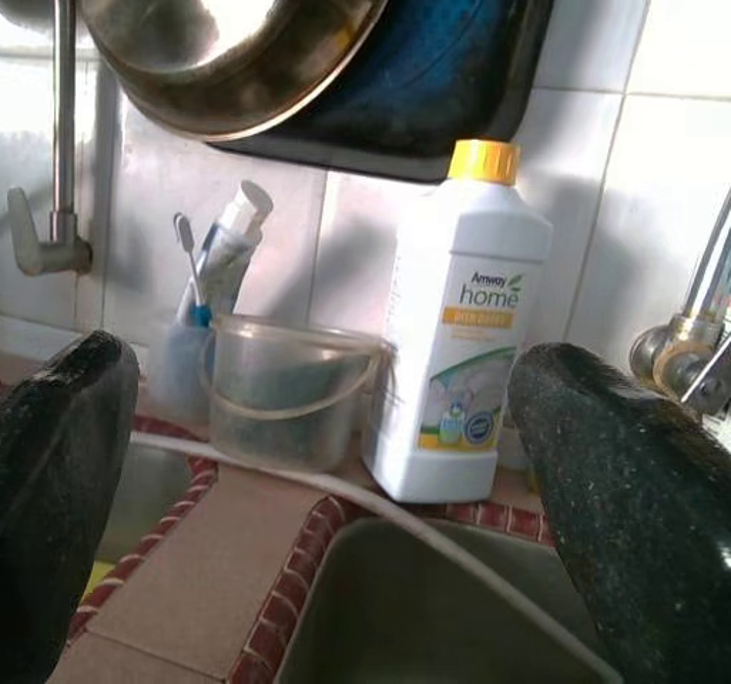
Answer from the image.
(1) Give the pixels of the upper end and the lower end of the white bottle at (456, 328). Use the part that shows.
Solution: (491, 141) and (422, 507)
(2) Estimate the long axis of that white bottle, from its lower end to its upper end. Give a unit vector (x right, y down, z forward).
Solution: [0.15, -0.97, -0.19]
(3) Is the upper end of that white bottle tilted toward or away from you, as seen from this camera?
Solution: toward
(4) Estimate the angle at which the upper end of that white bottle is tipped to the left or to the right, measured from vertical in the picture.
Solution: right by 11°
